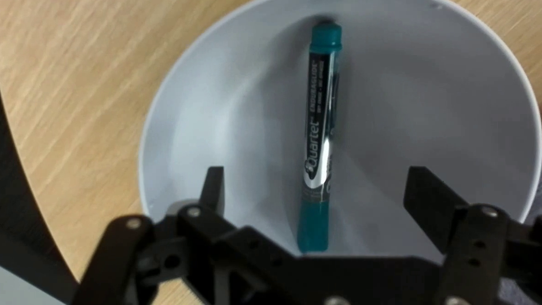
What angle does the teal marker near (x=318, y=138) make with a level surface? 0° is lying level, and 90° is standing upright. 3°.
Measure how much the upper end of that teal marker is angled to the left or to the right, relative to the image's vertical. Right by 4°.
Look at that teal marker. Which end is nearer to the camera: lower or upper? Upper.
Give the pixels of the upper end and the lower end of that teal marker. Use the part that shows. (x=326, y=21) and (x=311, y=253)
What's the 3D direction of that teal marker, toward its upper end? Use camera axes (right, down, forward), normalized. x=0.00, y=-0.90, z=-0.43
